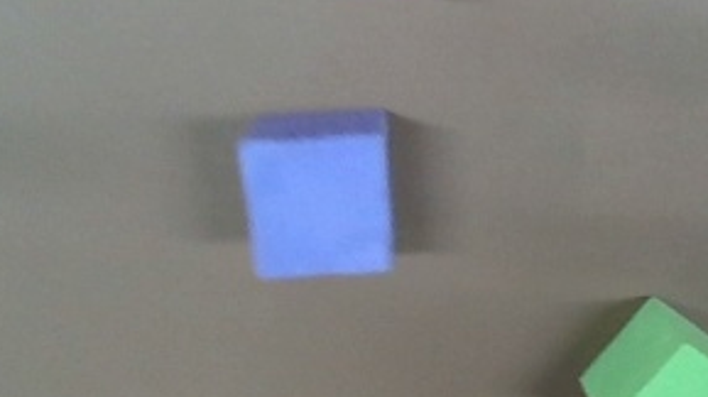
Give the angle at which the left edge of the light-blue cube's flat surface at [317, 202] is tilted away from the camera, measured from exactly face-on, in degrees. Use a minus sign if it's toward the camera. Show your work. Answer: Normal (right, down, forward): [-0.02, 0.30, -0.95]
Result: 3
